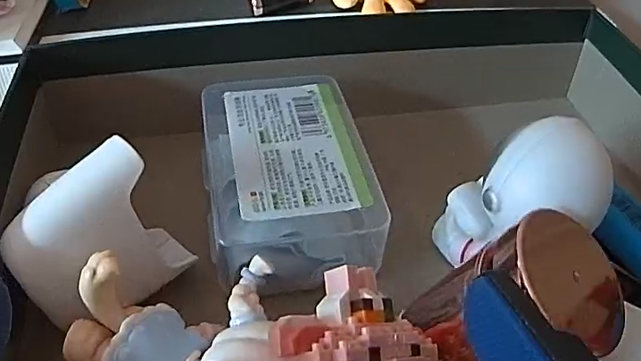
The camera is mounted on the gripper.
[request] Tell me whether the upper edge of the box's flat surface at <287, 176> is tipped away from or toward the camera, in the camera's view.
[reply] away from the camera
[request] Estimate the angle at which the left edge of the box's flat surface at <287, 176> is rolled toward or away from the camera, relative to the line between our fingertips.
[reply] 3° away from the camera
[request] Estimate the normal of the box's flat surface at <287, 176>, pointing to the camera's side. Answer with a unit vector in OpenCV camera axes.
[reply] (0.07, -0.69, -0.72)
